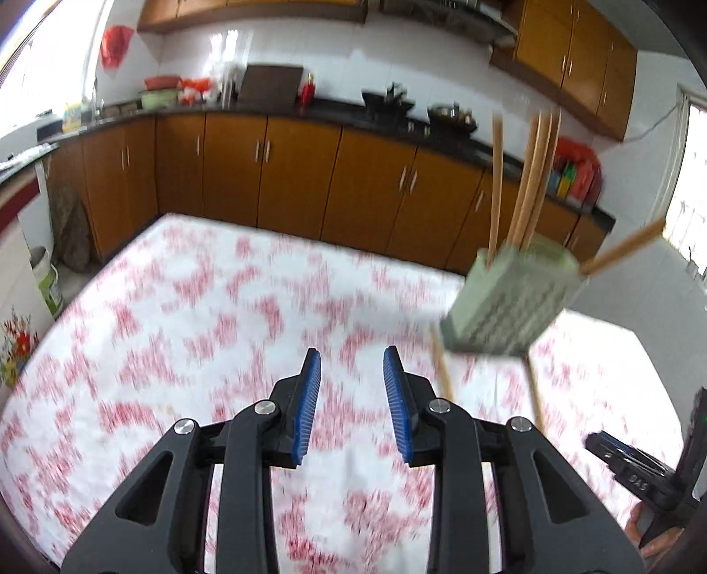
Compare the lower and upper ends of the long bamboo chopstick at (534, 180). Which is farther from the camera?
the lower end
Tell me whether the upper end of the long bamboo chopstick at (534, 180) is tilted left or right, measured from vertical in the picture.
right
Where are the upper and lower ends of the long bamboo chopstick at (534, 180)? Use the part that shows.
(546, 113) and (514, 247)
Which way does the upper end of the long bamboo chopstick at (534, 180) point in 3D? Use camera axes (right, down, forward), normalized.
x=-0.11, y=-0.67, z=-0.74
